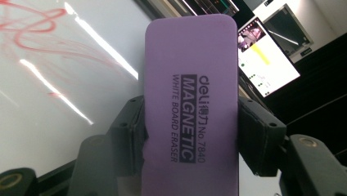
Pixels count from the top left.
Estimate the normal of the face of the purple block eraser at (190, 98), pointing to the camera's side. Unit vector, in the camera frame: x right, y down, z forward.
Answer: x=-0.13, y=0.03, z=-0.99
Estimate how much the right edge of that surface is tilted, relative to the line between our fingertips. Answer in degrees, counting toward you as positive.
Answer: 8
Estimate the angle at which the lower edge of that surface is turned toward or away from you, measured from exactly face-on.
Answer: away by 2 degrees
